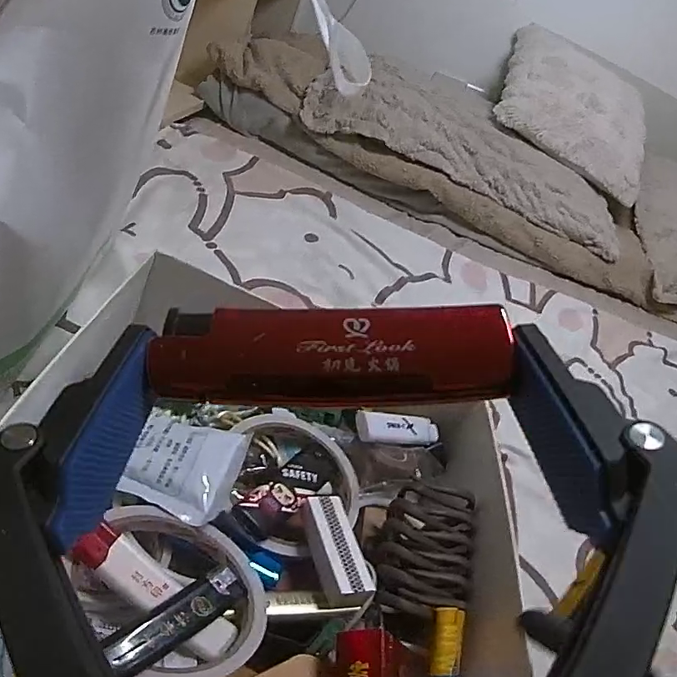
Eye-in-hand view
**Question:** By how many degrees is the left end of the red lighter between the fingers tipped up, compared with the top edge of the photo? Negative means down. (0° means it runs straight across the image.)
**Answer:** 0

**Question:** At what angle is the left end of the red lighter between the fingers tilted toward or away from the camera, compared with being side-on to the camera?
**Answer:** 0°

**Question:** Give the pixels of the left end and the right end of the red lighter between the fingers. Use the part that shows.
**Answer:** column 148, row 350 and column 514, row 353

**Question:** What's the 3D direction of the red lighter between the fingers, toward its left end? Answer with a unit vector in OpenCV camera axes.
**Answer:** x=-1.00, y=-0.01, z=-0.01

